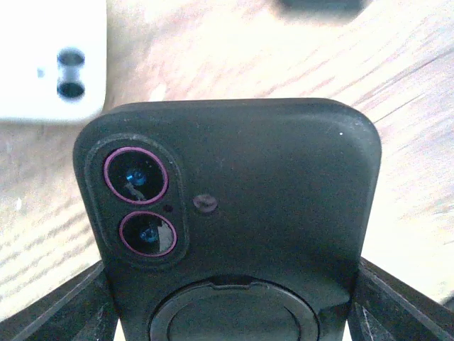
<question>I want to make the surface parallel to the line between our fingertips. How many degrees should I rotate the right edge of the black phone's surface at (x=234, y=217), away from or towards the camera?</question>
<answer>Turn it 1° towards the camera</answer>
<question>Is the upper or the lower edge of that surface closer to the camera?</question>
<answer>The upper edge</answer>
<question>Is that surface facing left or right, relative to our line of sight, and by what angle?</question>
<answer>2° right</answer>
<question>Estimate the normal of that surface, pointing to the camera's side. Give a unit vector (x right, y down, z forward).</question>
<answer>(0.00, 0.37, -0.93)</answer>
